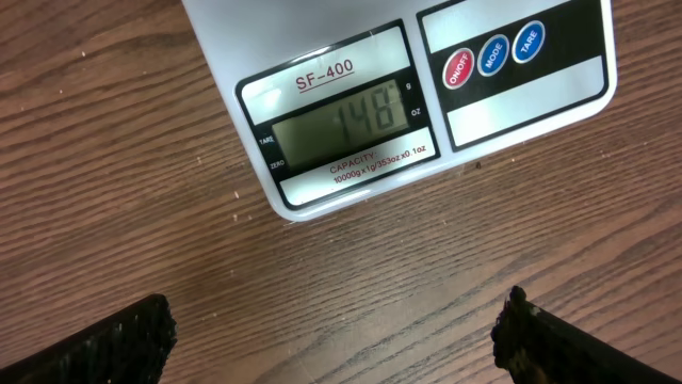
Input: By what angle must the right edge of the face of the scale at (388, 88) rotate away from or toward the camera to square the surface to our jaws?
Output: Turn it toward the camera by 4 degrees
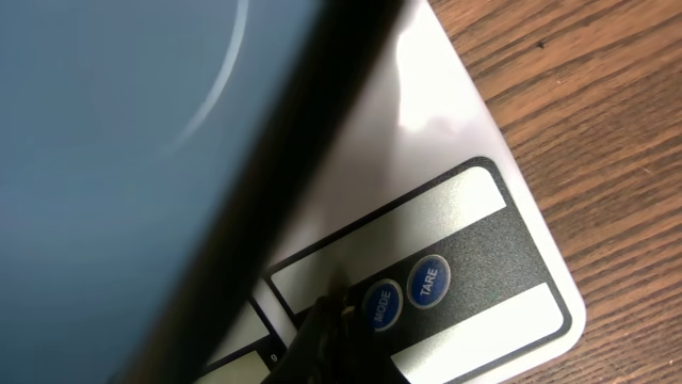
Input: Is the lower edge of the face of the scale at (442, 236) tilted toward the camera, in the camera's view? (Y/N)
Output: N
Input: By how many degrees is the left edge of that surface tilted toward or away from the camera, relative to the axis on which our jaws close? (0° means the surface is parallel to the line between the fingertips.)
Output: Away by 3 degrees
